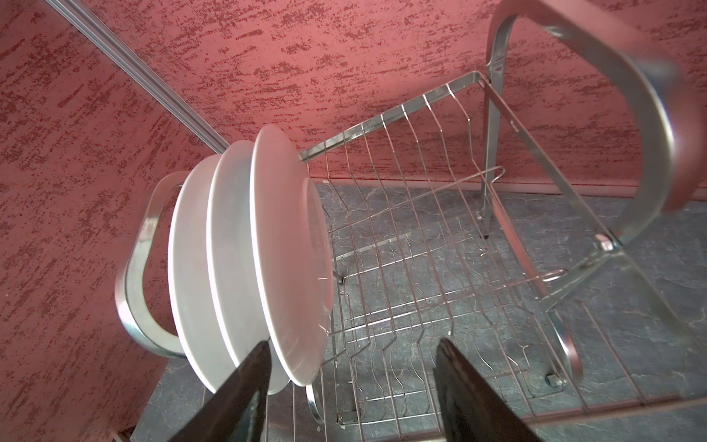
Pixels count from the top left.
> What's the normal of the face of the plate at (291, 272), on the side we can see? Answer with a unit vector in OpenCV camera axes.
[0.97, -0.14, -0.18]
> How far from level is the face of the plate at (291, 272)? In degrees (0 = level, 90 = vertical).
81 deg.
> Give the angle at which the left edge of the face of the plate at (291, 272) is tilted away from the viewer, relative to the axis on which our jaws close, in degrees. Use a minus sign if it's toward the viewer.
-76
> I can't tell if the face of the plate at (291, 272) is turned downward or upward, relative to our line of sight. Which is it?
Upward.
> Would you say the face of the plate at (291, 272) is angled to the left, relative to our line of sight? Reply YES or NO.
NO
